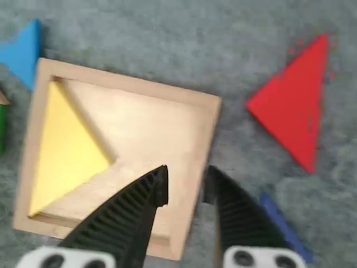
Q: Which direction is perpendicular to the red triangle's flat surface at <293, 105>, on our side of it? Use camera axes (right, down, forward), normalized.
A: x=0.02, y=0.12, z=-0.99
